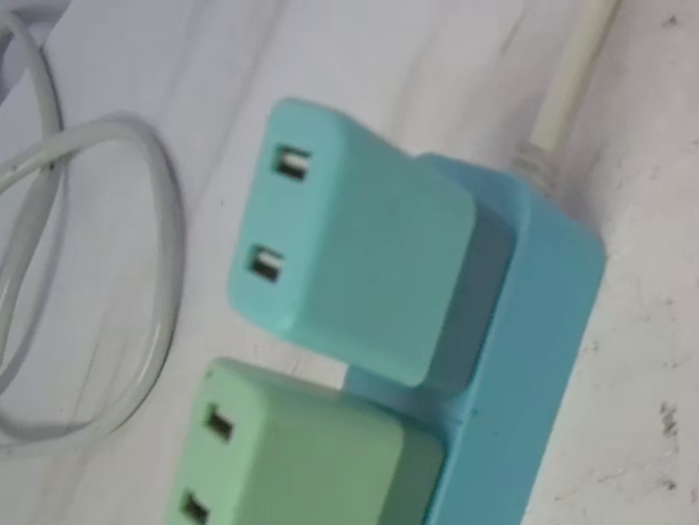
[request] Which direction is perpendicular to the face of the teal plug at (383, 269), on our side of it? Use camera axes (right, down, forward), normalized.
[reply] [0.48, 0.15, -0.87]
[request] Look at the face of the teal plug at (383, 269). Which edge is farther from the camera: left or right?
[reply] right
